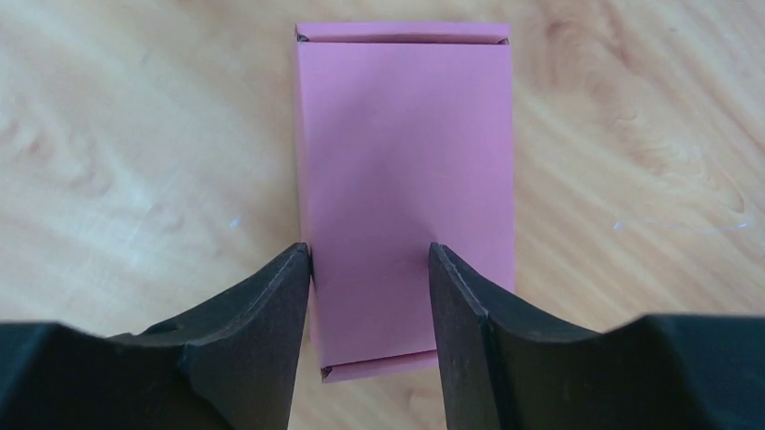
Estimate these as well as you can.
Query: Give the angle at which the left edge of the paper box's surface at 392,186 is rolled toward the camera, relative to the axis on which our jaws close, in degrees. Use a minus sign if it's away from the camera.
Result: 13
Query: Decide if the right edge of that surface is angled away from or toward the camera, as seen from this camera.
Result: away
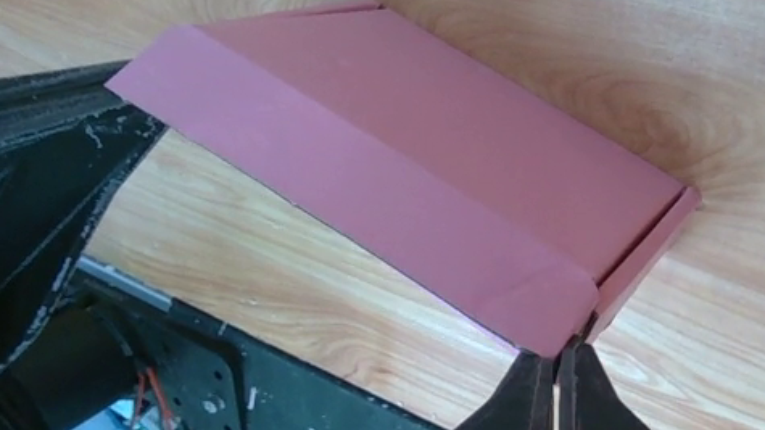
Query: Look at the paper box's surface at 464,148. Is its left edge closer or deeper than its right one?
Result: closer
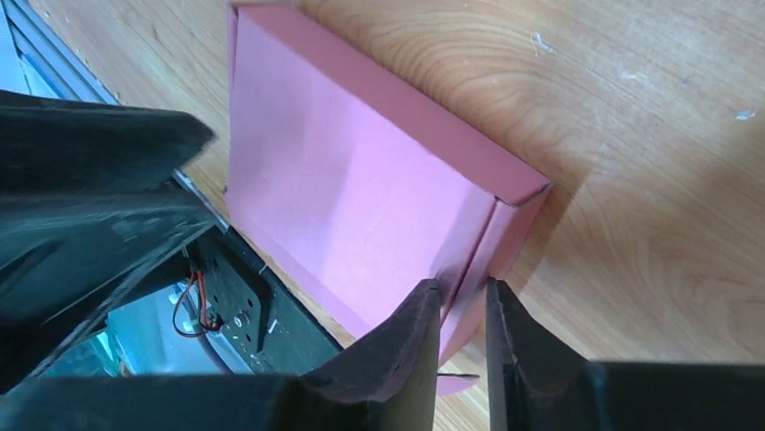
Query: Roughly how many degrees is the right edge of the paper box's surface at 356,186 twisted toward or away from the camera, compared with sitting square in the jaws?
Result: 34° toward
